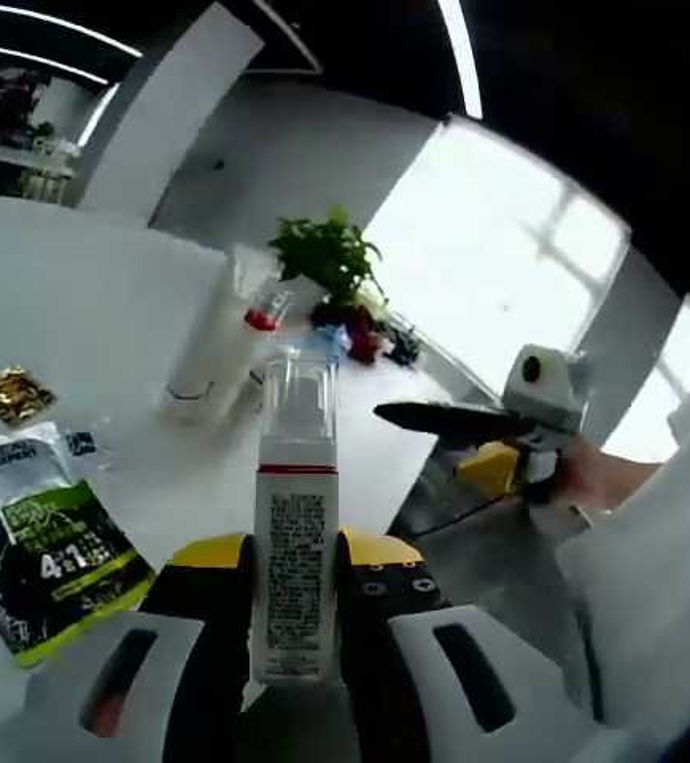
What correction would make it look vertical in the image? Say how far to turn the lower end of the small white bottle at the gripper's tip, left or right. turn it 2 degrees right
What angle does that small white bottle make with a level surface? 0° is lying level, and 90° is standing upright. 39 degrees
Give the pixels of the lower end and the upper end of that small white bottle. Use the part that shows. (290, 684) and (301, 359)
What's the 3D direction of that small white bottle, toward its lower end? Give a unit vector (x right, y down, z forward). (0.02, 0.95, -0.32)
